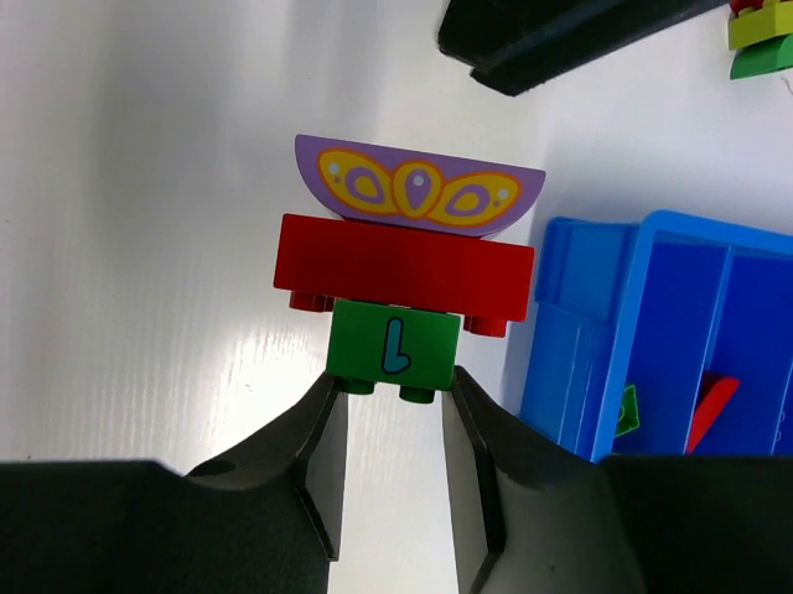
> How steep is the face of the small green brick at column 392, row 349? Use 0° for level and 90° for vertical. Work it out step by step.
Normal (right, down, forward): [-0.01, 0.01, -1.00]
Up: [0.32, 0.15, -0.93]
Result: 21°
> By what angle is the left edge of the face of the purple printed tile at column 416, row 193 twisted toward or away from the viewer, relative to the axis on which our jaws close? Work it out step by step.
Normal (right, down, forward): [0.00, 0.00, -1.00]
Line between the fingertips: [1.00, -0.01, -0.01]
Result: toward the viewer by 1°
